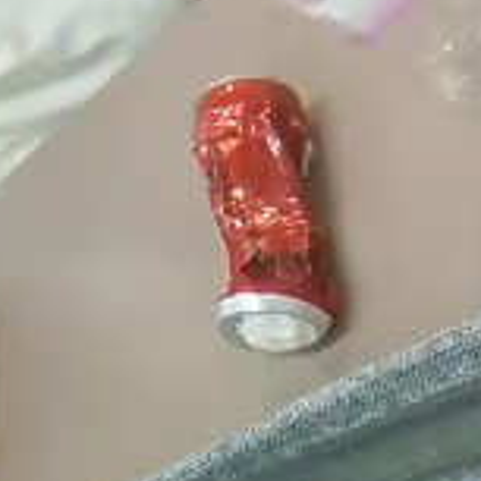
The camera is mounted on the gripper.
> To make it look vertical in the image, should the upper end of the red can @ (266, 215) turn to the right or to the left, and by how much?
Turn it 10 deg right.
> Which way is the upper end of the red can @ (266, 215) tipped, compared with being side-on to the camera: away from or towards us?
Away.
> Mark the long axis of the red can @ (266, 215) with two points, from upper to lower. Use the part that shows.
(240, 78) and (288, 352)
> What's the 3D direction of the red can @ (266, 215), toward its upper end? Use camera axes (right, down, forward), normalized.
(-0.12, -0.84, 0.52)
